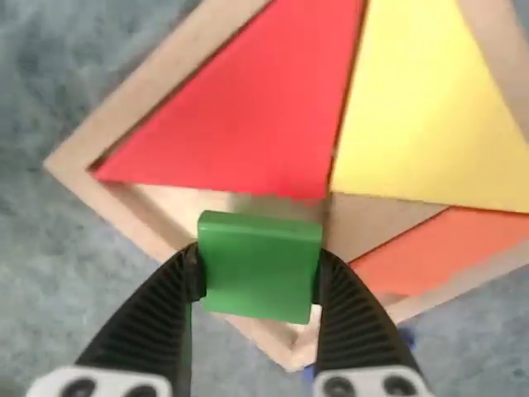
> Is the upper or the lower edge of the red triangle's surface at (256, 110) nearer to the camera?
upper
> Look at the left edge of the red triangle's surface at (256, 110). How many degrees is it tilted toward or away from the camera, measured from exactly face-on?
5° away
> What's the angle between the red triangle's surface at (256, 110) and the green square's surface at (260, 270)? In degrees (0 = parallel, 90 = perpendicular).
4°
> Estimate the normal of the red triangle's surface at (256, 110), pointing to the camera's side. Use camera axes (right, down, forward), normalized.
x=-0.07, y=0.49, z=-0.87
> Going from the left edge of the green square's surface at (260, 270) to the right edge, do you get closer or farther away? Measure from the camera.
closer
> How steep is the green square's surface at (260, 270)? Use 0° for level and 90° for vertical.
2°
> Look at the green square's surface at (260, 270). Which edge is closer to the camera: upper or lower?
upper
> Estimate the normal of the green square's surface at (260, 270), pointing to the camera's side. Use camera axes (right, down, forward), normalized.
x=-0.13, y=0.46, z=-0.88
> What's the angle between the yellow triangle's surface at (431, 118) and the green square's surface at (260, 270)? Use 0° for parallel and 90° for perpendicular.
6°
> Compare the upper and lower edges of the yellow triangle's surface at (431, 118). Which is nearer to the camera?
upper
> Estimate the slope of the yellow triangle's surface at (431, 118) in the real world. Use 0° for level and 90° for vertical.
5°
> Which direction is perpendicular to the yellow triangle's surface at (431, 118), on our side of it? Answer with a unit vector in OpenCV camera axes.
x=-0.03, y=0.48, z=-0.88
